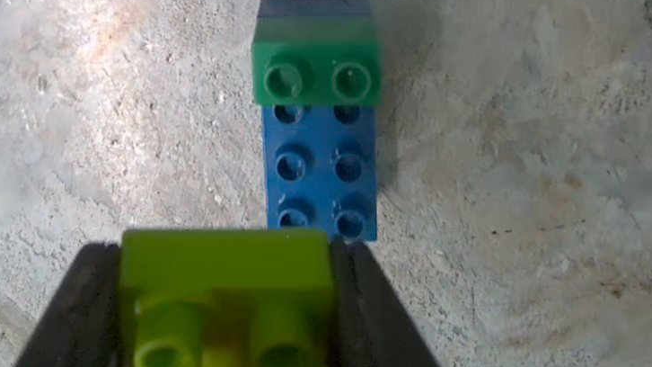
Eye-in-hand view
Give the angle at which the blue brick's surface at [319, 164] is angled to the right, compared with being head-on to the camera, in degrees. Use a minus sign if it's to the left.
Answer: 1
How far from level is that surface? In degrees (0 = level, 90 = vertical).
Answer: 3°
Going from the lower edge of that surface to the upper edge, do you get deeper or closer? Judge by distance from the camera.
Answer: closer
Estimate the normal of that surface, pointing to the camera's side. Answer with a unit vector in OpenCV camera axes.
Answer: [0.02, 0.58, -0.81]
